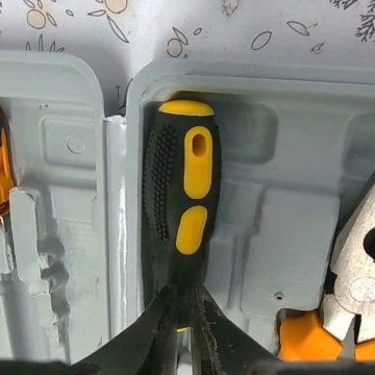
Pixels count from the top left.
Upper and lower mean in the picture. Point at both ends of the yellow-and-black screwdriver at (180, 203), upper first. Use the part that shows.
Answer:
(185, 100) and (175, 303)
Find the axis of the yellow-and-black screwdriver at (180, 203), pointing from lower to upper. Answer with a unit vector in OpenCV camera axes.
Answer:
(0.05, -0.96, -0.29)
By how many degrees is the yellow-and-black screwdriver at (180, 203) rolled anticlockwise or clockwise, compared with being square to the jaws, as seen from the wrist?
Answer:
Clockwise by 4 degrees
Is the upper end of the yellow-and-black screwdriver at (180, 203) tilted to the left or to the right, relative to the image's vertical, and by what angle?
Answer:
Right by 3 degrees
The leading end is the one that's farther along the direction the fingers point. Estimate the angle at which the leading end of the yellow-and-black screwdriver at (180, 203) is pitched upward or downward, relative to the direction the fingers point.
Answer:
Up by 64 degrees
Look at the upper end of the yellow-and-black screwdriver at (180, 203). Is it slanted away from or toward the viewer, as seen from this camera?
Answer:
Toward
